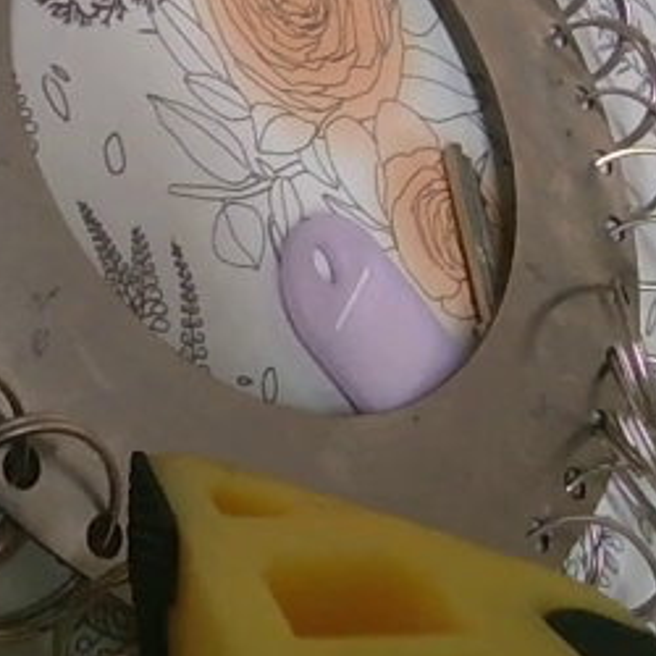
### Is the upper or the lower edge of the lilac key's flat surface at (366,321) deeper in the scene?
Upper

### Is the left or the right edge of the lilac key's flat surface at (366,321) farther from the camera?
Right

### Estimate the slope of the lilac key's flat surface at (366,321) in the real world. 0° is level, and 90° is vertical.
1 degree

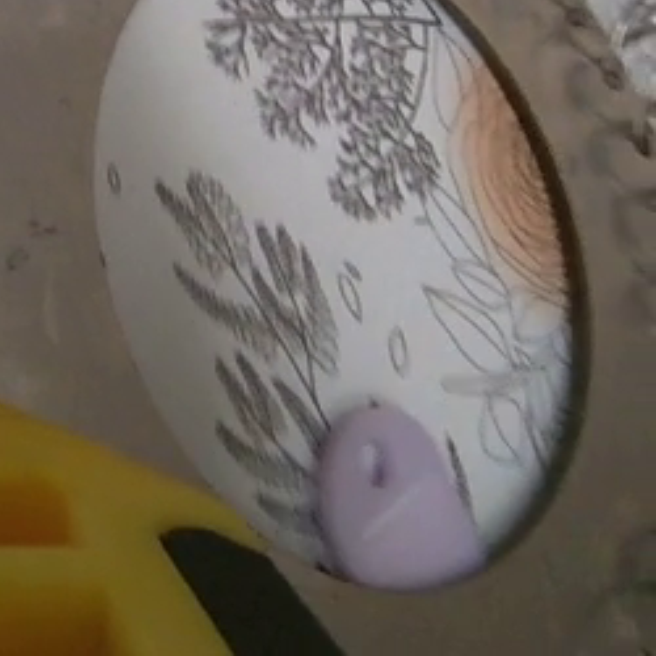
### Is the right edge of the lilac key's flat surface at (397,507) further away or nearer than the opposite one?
Further away

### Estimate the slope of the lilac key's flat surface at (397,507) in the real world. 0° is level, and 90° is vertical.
3 degrees

